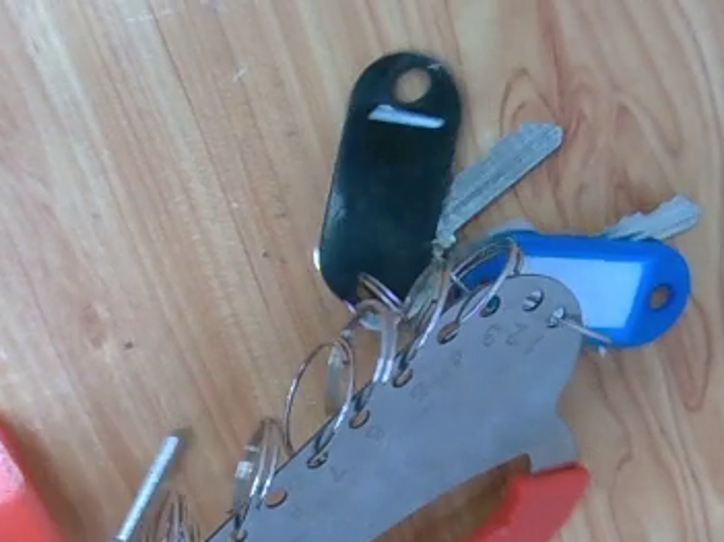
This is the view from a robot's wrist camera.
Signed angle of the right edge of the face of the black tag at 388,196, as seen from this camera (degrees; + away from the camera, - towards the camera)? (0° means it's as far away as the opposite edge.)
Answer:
5
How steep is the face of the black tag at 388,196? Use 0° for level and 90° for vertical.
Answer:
4 degrees
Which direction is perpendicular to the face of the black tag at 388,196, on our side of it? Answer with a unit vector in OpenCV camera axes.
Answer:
x=0.06, y=0.12, z=-0.99
